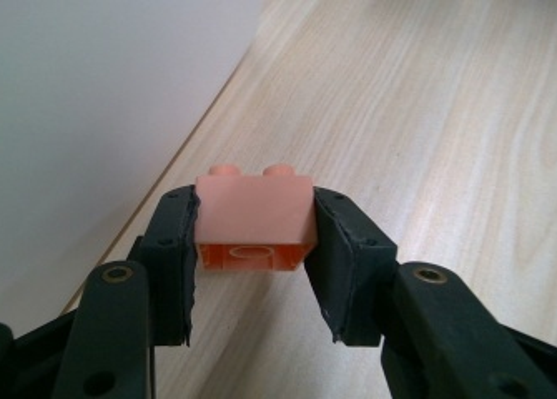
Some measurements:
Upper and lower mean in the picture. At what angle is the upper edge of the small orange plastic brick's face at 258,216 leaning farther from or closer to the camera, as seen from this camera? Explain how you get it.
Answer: Normal (right, down, forward): x=0.09, y=-0.36, z=-0.93
Result: Farther from the camera by 18°.
